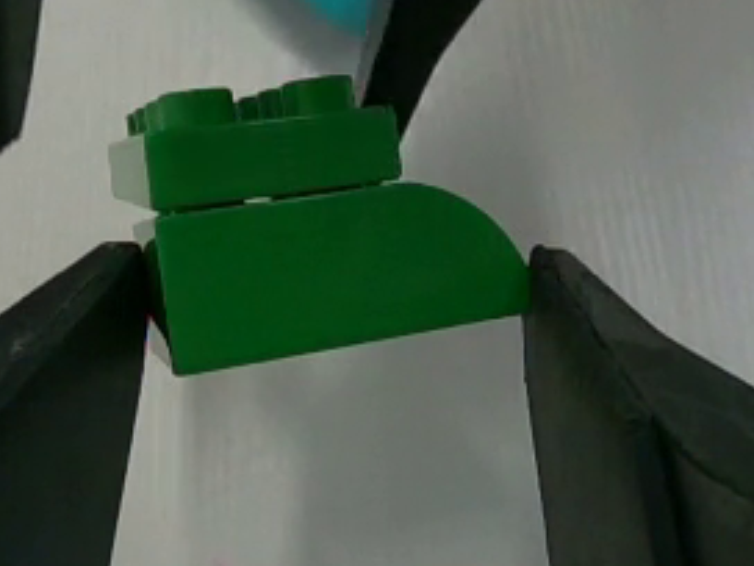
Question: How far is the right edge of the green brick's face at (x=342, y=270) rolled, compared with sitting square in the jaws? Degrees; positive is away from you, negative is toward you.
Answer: 17

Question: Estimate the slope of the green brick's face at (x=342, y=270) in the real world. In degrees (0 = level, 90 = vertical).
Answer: 25 degrees

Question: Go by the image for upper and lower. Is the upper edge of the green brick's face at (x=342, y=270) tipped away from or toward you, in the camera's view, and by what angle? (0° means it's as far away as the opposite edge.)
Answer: 1 degree toward

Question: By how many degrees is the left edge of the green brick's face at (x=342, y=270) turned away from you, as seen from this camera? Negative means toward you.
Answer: -15

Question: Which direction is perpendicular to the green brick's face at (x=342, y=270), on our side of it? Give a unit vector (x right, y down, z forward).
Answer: x=0.29, y=0.03, z=-0.96

